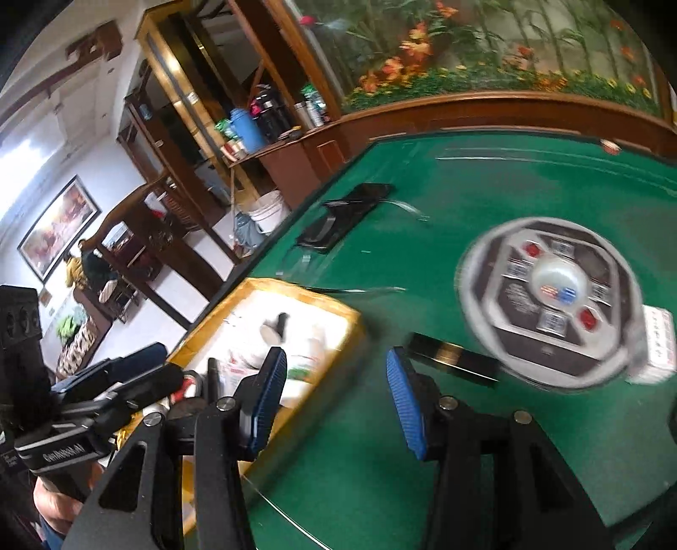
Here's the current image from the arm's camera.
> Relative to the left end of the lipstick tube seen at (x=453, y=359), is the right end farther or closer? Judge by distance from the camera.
Closer
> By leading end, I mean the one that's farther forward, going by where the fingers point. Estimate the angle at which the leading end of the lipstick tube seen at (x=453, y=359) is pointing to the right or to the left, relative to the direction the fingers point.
48 degrees left
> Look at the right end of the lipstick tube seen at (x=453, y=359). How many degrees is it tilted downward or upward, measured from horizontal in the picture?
21 degrees down
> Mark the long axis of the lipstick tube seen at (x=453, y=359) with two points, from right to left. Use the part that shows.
(x=499, y=376) and (x=407, y=341)
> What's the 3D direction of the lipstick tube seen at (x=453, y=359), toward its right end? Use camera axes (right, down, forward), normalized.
(0.74, 0.23, -0.63)
